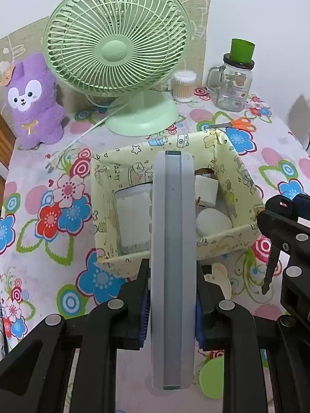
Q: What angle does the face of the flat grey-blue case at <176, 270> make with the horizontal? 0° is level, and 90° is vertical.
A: 12°
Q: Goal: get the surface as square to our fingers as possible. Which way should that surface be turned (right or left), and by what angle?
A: turn it left by 3°
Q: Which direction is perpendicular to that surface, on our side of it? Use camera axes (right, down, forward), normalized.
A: x=-0.01, y=-0.28, z=-0.96
